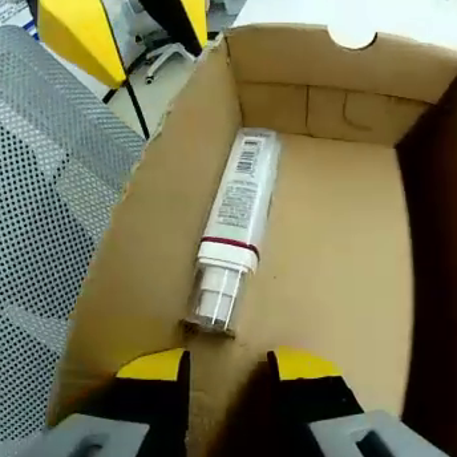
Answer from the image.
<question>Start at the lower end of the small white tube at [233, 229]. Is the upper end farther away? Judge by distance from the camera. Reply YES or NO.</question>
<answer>YES</answer>
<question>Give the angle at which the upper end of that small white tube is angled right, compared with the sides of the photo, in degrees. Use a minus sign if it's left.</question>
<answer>15</answer>
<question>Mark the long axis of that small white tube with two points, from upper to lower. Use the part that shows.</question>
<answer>[261, 128] and [205, 330]</answer>
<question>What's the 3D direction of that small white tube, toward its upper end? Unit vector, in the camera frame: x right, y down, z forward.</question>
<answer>(0.25, -0.89, 0.39)</answer>
